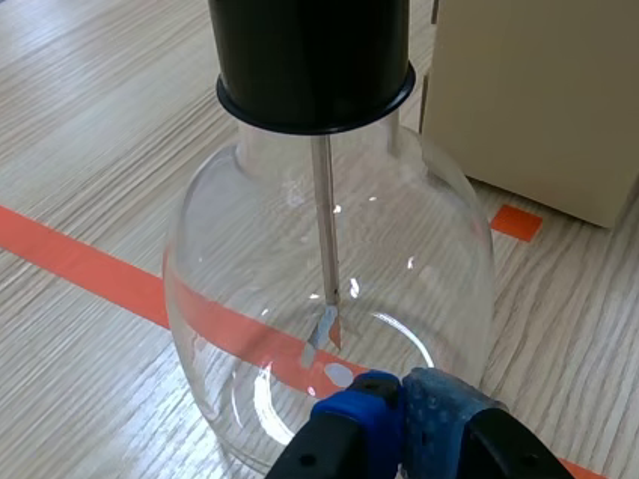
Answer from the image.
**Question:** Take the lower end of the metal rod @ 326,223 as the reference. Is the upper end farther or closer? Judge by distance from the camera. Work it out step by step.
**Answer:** Ends: upper 320,135; lower 332,305
Axis, lower to upper (right, down, forward): (-0.07, -0.93, -0.37)
Result: Closer.

